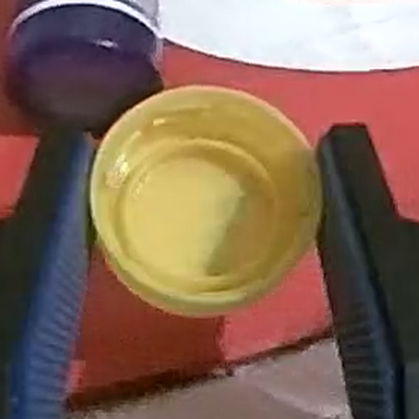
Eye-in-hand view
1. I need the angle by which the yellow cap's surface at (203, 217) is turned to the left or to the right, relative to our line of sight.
11° right.
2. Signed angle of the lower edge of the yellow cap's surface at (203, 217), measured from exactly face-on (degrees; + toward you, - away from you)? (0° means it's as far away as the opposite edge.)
14
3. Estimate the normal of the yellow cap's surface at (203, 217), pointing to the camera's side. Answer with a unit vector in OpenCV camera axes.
(0.19, -0.25, -0.95)
